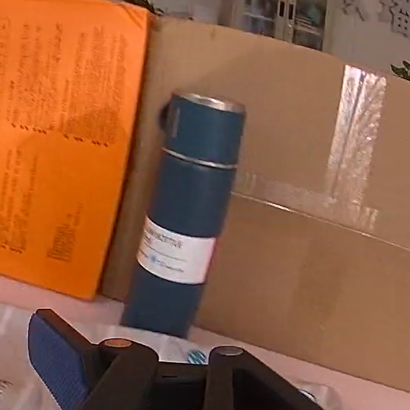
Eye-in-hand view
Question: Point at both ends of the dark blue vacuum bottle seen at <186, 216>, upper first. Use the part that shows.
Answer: <212, 96> and <150, 334>

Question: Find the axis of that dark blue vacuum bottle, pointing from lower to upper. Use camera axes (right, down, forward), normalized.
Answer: (0.25, -0.93, -0.26)

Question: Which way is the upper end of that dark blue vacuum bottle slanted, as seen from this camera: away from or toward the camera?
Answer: toward the camera

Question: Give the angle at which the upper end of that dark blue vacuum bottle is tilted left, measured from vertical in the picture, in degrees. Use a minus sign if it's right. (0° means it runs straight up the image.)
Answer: -14

